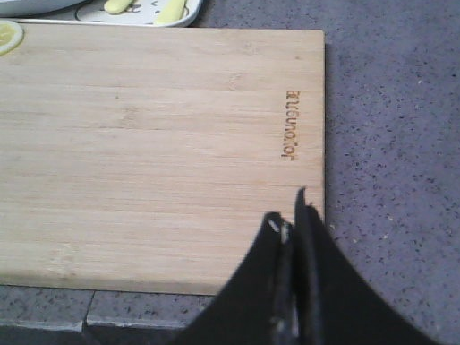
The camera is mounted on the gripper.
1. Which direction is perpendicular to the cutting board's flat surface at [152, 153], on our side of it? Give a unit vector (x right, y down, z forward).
[-0.11, -0.62, -0.78]
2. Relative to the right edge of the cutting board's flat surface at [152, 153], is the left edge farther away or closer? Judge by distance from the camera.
farther away
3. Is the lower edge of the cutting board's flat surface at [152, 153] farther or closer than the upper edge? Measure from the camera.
closer
